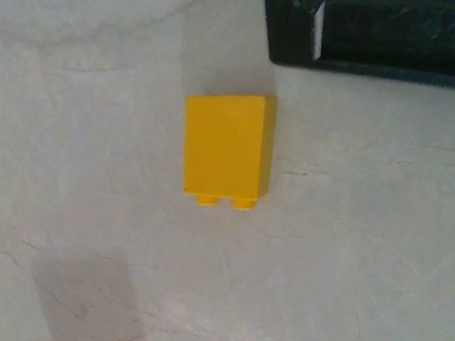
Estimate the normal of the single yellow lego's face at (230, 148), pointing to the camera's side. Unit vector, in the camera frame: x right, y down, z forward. x=-0.35, y=0.10, z=-0.93
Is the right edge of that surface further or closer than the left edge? Closer
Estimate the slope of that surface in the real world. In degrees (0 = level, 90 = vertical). 1°
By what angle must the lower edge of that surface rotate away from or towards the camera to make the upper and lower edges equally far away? Turn it 4° towards the camera
